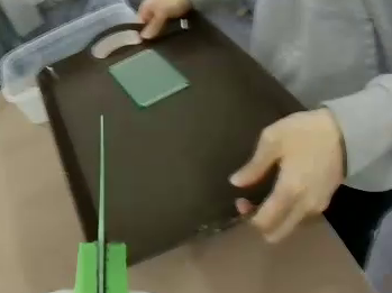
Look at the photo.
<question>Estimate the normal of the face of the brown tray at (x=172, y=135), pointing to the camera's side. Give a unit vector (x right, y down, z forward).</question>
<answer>(-0.14, -0.63, -0.76)</answer>
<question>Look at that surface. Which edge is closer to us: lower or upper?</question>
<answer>lower</answer>
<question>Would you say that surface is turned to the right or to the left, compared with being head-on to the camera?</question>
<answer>left</answer>
